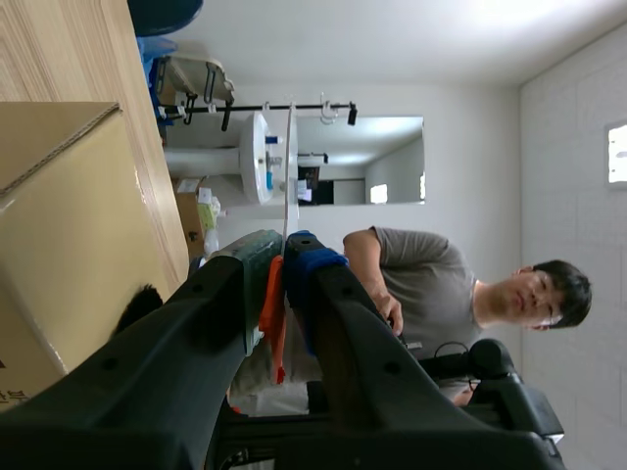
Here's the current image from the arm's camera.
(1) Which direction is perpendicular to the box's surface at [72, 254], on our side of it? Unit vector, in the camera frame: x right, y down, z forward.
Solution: (1.00, -0.03, 0.02)
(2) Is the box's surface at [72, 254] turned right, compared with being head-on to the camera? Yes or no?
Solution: yes
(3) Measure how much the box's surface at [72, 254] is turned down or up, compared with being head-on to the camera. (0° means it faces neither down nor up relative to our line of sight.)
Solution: up by 2°
